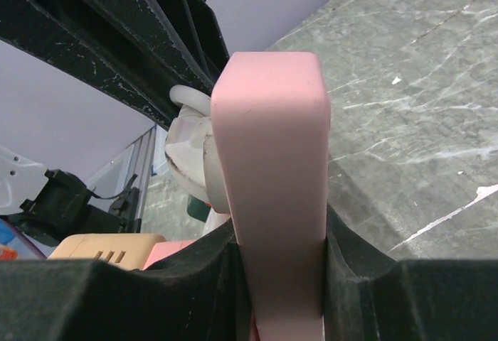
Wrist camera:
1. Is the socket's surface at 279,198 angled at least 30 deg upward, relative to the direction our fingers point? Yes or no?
no
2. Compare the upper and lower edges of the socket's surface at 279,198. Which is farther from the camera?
the lower edge
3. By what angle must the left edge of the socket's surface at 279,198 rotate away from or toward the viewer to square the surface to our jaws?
turn it away from the viewer by 3 deg
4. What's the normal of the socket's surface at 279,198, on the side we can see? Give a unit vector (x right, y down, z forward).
(-0.10, 0.54, -0.83)
